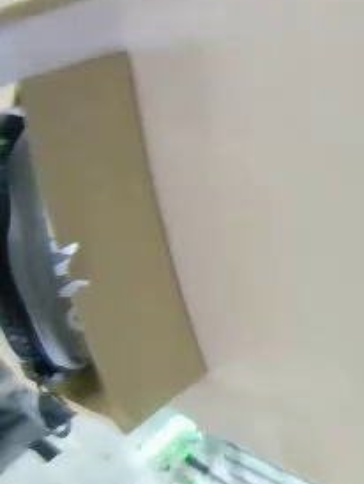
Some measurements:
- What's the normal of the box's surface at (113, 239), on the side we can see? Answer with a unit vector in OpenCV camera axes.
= x=0.61, y=0.04, z=-0.79
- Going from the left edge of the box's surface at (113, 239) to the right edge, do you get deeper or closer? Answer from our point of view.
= Deeper
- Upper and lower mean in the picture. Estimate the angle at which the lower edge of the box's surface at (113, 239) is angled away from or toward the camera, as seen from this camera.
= 2° away from the camera
